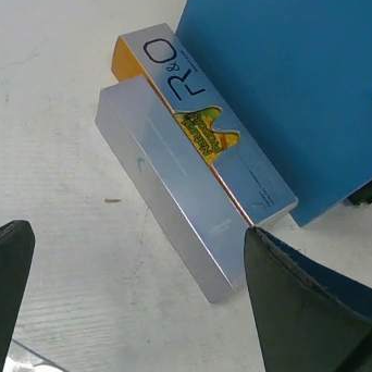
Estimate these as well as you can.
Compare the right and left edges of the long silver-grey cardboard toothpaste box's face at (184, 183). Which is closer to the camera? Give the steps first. Normal (right, down, forward): (0.27, -0.44, -0.86)
Result: left
